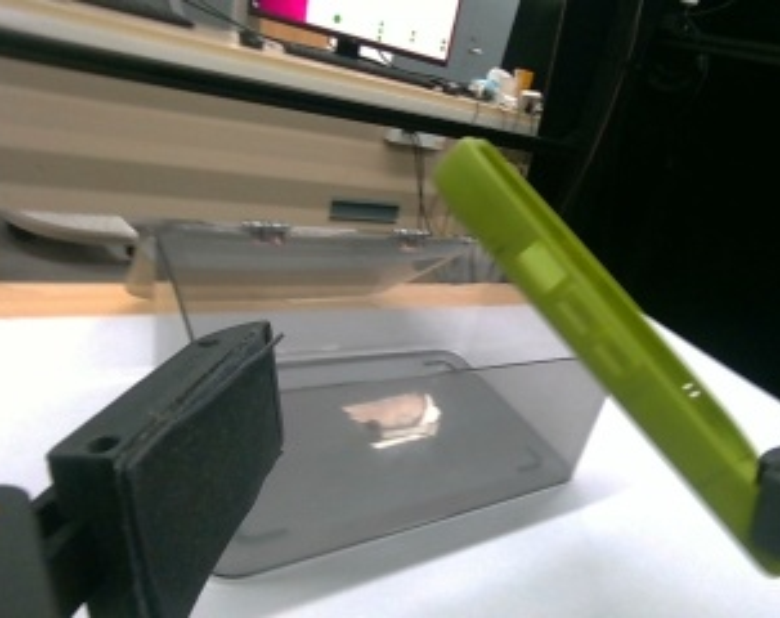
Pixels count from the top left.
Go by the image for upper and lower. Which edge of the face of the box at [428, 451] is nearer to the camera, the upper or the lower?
the upper edge
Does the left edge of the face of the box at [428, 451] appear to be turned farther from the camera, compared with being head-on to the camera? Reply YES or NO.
NO
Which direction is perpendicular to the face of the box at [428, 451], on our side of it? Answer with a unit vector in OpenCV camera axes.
[0.41, 0.48, -0.78]
